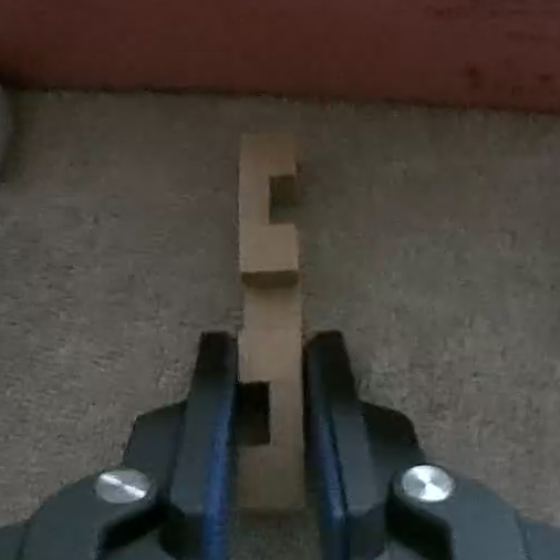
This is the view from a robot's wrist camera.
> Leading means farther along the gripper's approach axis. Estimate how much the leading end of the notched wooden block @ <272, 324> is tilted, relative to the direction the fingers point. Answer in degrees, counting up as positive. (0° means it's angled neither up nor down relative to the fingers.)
46
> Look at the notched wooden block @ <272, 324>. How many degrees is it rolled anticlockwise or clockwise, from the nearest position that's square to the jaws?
4 degrees anticlockwise
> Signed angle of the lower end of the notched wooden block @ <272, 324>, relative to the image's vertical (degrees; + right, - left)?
3
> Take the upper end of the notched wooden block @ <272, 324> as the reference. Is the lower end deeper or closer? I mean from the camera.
Closer
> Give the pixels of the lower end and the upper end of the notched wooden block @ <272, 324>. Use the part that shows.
<283, 514> and <262, 134>
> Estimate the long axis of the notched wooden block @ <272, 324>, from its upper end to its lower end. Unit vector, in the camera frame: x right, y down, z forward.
x=0.06, y=0.93, z=-0.35
